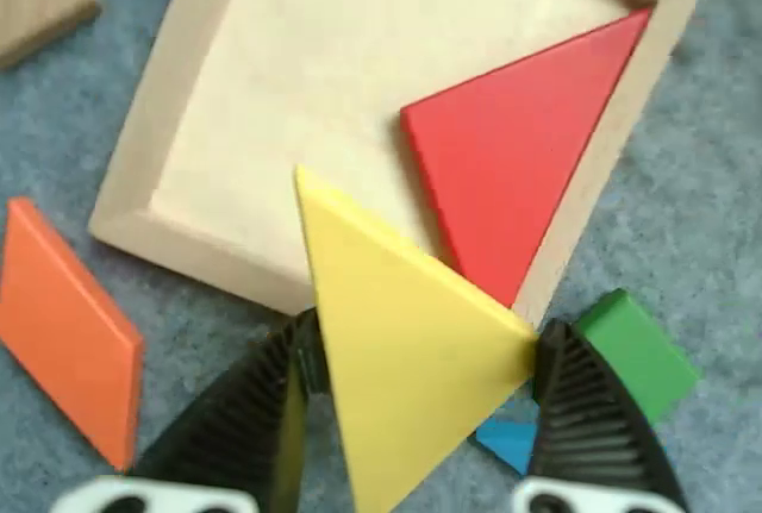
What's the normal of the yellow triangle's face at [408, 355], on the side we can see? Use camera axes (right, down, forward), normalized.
x=0.16, y=0.45, z=-0.88
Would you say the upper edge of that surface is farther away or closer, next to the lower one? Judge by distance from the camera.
Closer
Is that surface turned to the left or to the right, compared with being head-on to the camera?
Right
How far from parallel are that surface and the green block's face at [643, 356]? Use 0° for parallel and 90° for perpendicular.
18 deg
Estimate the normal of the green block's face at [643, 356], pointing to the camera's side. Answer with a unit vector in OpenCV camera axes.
x=0.04, y=0.18, z=-0.98
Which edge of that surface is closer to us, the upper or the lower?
The upper edge
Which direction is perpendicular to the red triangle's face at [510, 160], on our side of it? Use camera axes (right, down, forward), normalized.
x=0.05, y=0.18, z=-0.98
